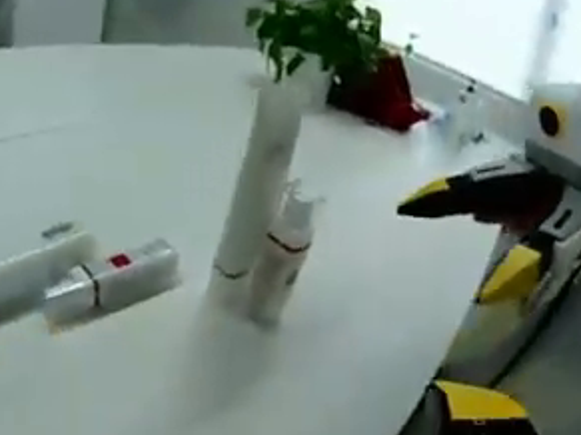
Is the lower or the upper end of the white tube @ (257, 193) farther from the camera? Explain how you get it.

Ends: upper (290, 83); lower (220, 302)
Axis, lower to upper (right, down, forward): (0.32, -0.85, -0.41)
Result: The lower end

